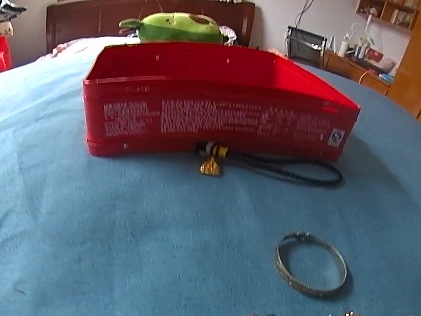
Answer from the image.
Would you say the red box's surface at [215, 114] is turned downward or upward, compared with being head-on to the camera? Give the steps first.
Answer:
Normal (right, down, forward): (0.22, 0.50, -0.84)
Result: down
